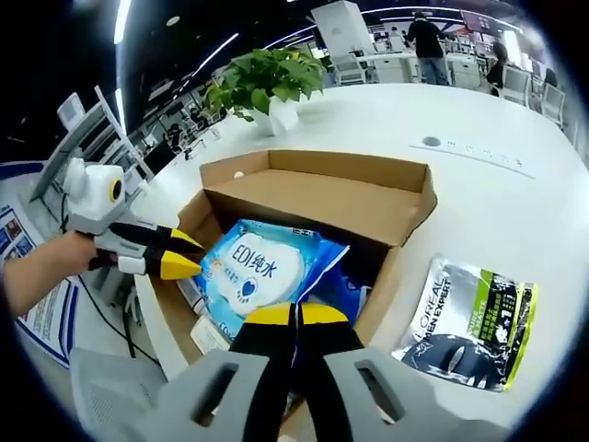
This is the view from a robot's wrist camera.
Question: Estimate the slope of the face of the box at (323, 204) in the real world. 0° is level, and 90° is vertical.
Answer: 28 deg

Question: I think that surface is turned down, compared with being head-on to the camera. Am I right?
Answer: No

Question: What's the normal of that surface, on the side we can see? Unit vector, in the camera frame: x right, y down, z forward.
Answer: (-0.05, -0.90, -0.42)

